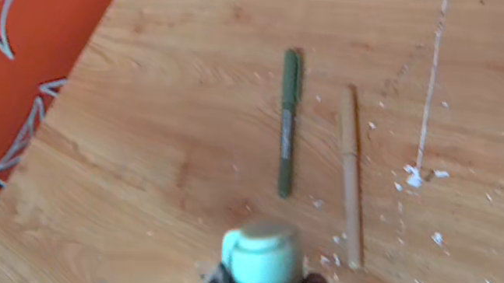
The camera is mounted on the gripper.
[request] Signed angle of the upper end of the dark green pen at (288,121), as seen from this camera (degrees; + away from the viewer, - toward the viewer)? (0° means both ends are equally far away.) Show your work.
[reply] Ends: upper (293,48); lower (283,197)
Axis, lower to upper (right, down, forward): (0.10, -0.92, 0.37)
Result: 25
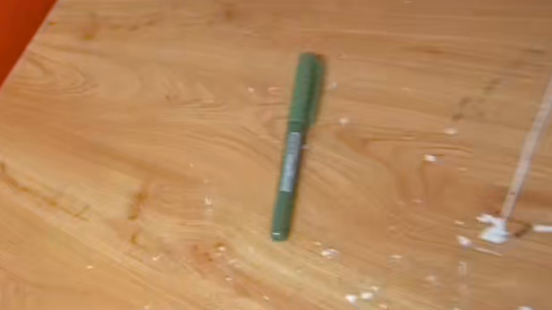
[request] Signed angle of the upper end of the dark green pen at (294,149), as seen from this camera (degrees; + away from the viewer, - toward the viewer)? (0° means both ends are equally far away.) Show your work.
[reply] Ends: upper (312,53); lower (277,240)
Axis, lower to upper (right, down, forward): (0.15, -0.84, 0.52)
Result: 33
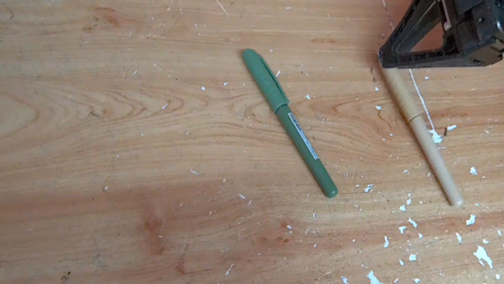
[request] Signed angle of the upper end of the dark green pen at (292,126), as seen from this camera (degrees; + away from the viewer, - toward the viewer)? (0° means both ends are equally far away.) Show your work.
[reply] Ends: upper (246,48); lower (333,197)
Axis, lower to upper (right, down, forward): (-0.46, -0.79, 0.40)
Result: 23
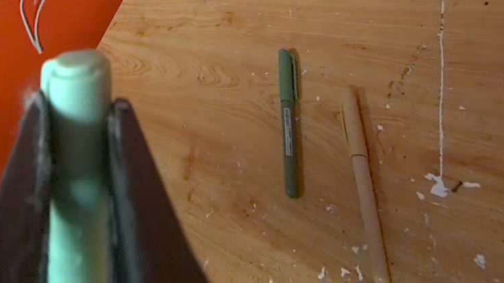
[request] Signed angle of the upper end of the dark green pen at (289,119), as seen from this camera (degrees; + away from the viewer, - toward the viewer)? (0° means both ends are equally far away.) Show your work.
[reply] Ends: upper (287,49); lower (292,198)
Axis, lower to upper (right, down, forward): (0.10, -0.88, 0.45)
Result: 30
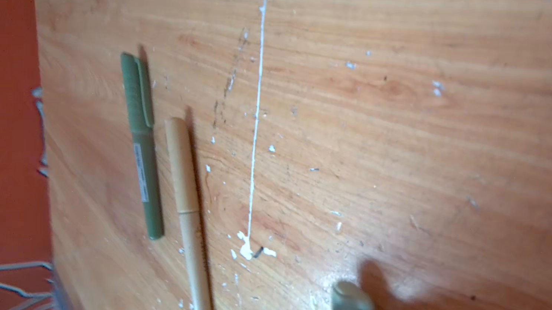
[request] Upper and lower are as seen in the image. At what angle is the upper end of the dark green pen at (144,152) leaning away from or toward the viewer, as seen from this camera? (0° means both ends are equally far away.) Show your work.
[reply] Ends: upper (132,53); lower (155,239)
Axis, lower to upper (right, down, forward): (-0.05, -1.00, 0.07)
Result: 5° away
